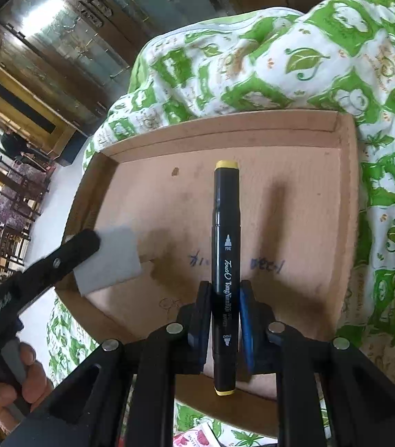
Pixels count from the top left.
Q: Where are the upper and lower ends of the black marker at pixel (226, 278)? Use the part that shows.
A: (228, 160) and (223, 395)
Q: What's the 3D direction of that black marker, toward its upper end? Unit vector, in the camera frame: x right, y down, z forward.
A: x=0.03, y=-0.99, z=0.10
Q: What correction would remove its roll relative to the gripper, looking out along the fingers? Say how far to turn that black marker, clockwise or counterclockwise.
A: turn it counterclockwise by 1°
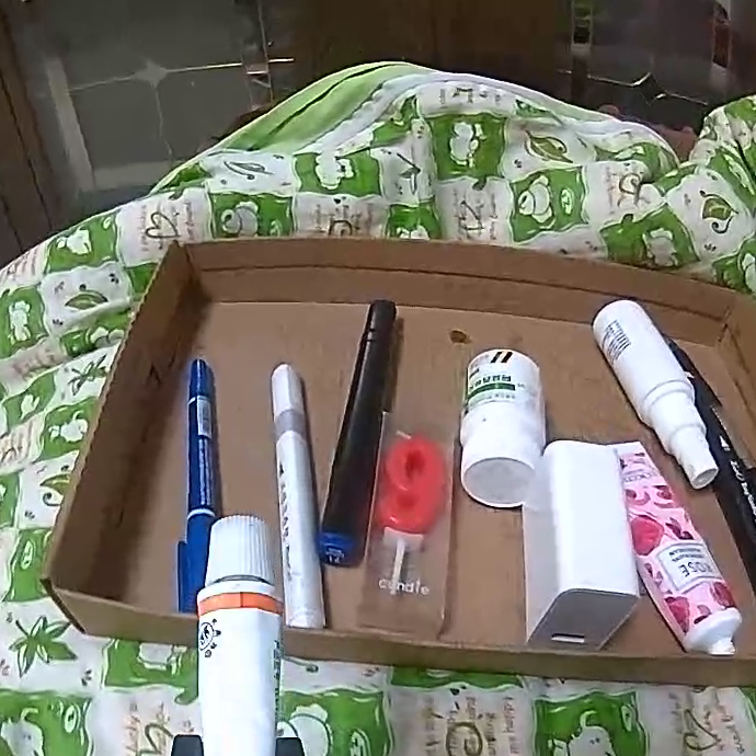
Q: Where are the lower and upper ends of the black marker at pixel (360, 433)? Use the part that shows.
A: (336, 565) and (381, 300)
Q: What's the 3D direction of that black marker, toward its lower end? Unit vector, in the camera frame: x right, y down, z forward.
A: x=-0.11, y=0.66, z=-0.75
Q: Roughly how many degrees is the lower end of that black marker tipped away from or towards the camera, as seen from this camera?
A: towards by 46°
